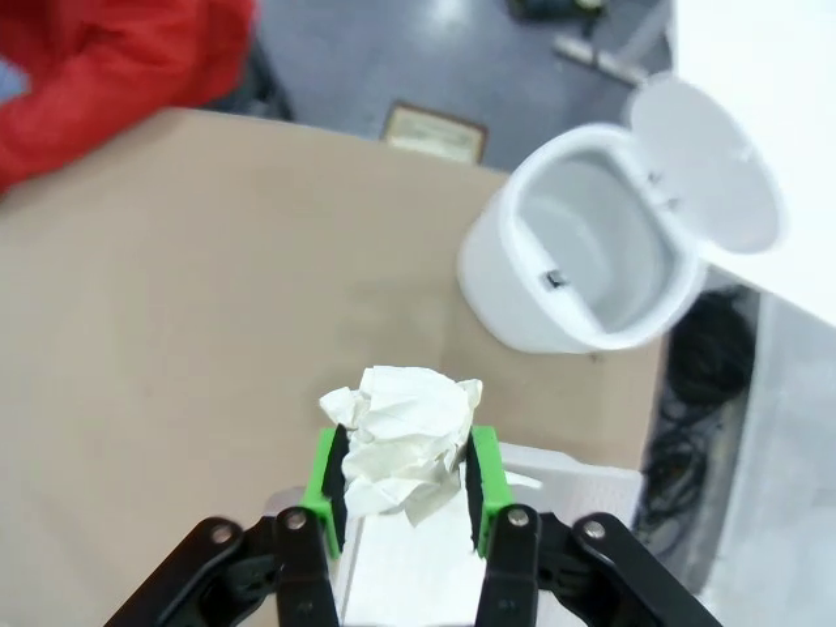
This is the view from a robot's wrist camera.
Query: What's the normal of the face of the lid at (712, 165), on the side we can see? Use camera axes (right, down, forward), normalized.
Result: [-0.79, 0.61, 0.08]
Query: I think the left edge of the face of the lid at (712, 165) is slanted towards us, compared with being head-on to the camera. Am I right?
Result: No.
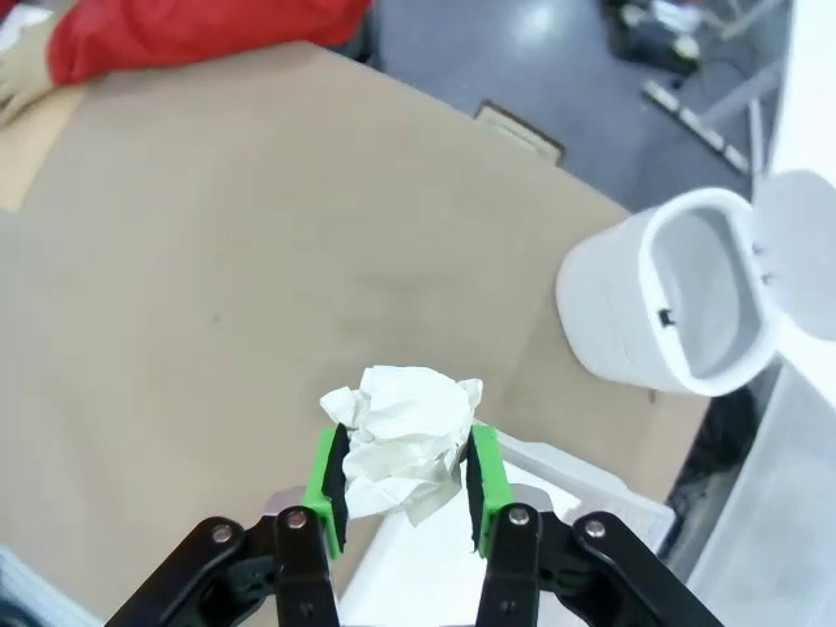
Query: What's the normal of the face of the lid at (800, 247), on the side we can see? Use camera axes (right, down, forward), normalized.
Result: [-0.91, 0.39, 0.12]
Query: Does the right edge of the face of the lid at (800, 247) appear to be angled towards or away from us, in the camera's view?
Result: Towards.
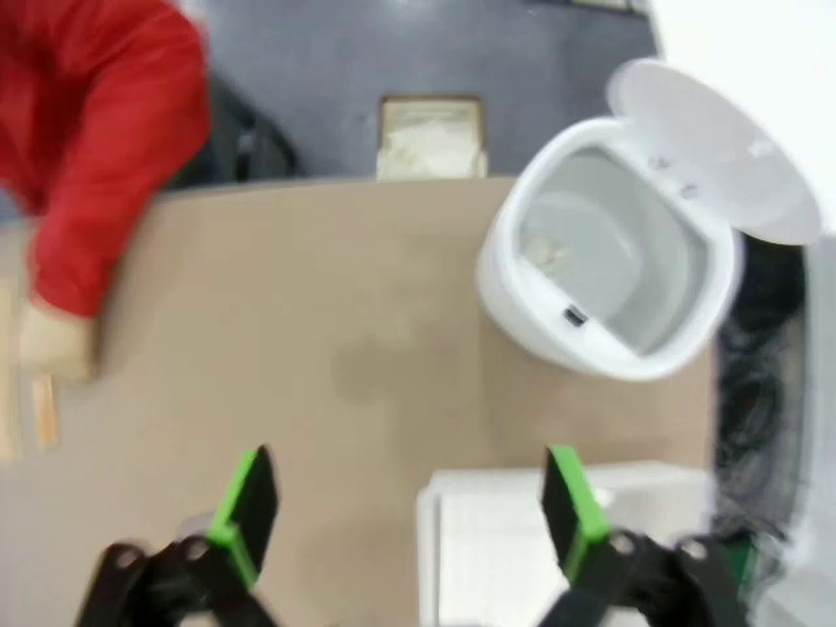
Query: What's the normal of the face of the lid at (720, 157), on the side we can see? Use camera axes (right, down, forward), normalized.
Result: [-0.58, 0.79, 0.21]
